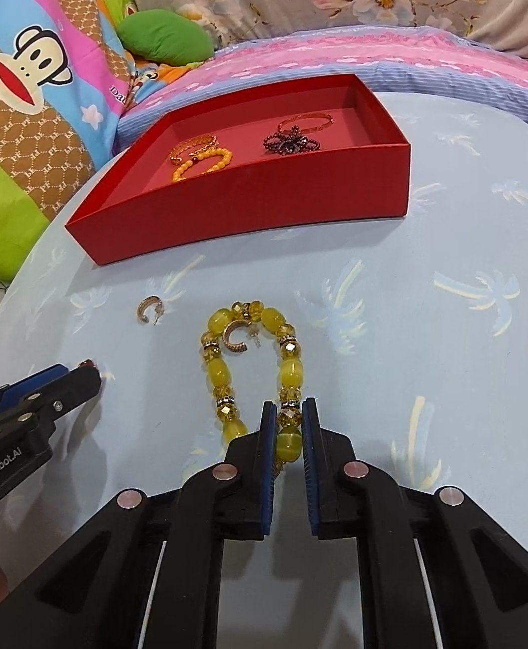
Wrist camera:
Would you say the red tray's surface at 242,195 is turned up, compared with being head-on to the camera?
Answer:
No.
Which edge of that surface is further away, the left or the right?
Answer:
The left edge.
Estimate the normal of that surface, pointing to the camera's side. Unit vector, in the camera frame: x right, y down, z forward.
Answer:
(-0.07, 0.85, -0.51)
